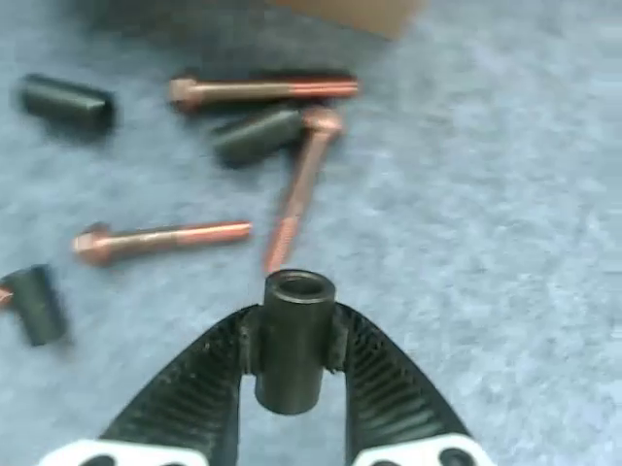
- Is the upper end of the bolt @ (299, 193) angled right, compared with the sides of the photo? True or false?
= True
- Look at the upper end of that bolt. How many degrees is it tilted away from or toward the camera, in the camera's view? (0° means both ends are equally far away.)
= 14 degrees toward
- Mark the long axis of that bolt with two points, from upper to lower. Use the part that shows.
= (328, 108) and (270, 275)
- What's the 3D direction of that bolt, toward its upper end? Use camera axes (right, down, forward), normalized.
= x=0.33, y=-0.90, z=-0.30
